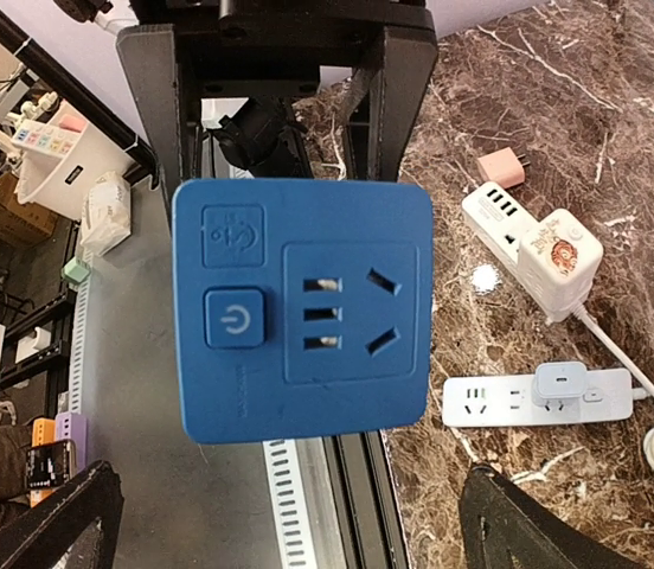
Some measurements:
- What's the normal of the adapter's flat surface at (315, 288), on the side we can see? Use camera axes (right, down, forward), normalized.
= (0.25, 0.06, -0.97)
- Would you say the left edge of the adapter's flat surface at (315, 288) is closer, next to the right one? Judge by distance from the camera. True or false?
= true
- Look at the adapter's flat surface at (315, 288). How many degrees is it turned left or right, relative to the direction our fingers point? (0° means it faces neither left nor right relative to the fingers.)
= right by 11°
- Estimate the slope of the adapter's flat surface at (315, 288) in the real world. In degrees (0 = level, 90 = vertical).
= 46°
